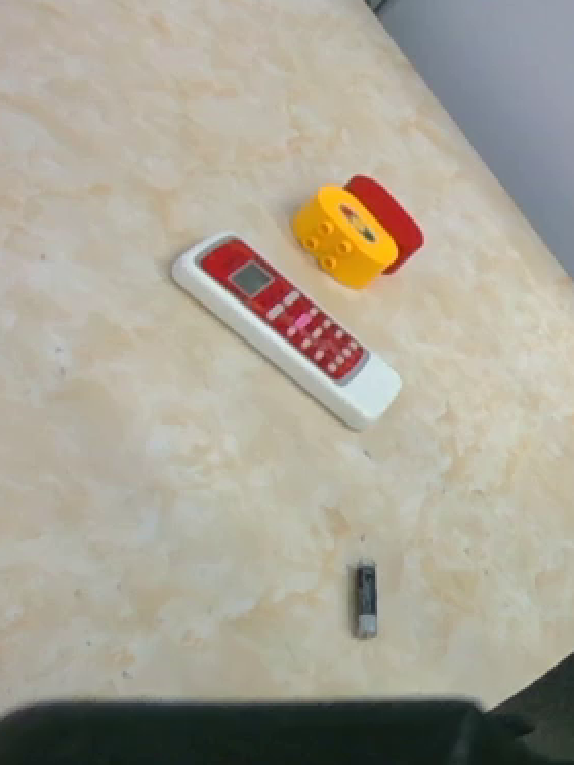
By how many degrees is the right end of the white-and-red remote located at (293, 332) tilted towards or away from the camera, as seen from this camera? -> Towards by 2 deg
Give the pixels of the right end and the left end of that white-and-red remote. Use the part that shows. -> (385, 410) and (192, 247)
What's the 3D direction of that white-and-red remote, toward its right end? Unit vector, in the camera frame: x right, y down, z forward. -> [0.74, 0.67, -0.01]
